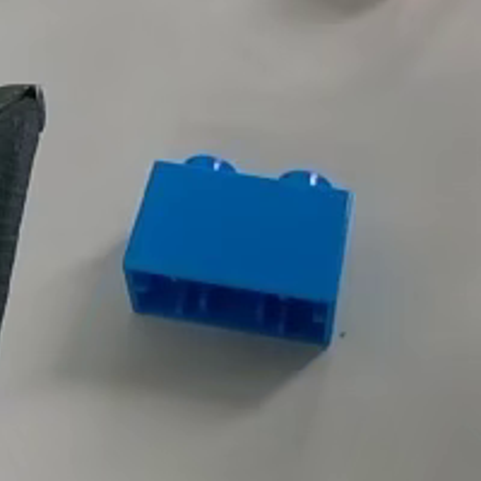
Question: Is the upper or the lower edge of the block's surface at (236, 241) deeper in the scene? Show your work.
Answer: Normal (right, down, forward): [-0.03, -0.48, -0.88]
Result: Upper

